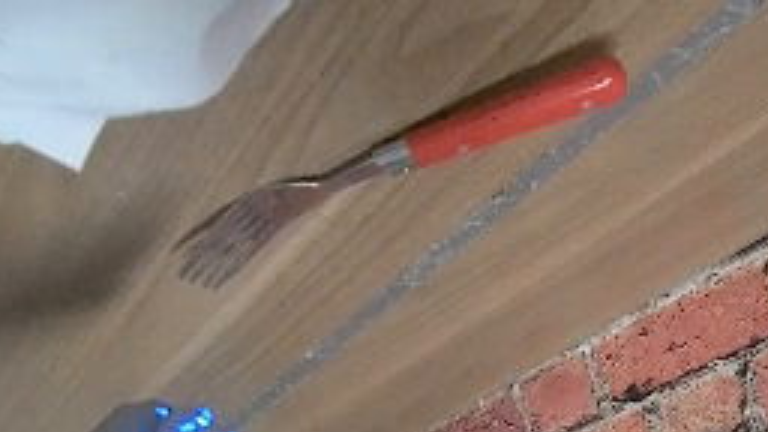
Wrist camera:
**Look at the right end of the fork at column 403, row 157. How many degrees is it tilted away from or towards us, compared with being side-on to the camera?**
towards us by 23 degrees

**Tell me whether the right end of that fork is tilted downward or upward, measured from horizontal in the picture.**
upward

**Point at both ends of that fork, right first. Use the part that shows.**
column 624, row 70 and column 164, row 251

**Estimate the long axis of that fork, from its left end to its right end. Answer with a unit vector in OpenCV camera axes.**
[0.85, -0.34, -0.41]

